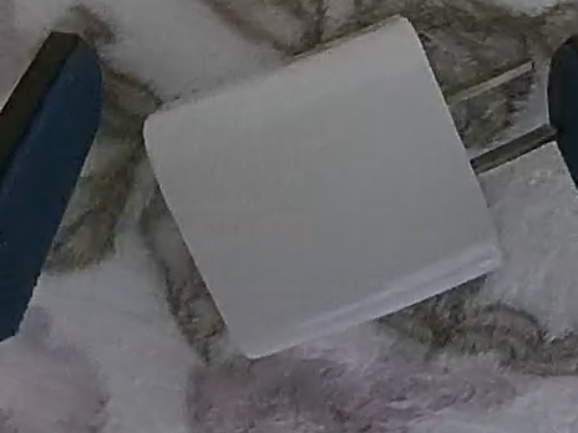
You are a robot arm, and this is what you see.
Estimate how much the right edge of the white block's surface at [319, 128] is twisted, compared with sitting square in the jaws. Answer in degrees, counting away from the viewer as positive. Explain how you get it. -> Normal (right, down, forward): (0.04, 0.19, -0.98)
Line between the fingertips: (1.00, 0.01, -0.02)
Result: 3
